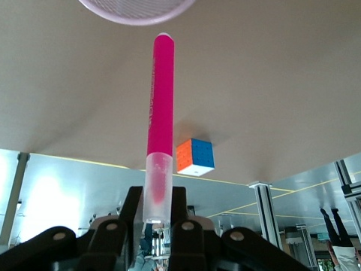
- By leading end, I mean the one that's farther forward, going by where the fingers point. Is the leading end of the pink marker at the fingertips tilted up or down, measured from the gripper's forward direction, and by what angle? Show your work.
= Ends: upper (163,33); lower (157,222)
Axis, lower to upper (right, down, forward): [0.00, -0.94, 0.34]
Fingers: [-0.02, -0.23, 0.97]
Result: 57° up
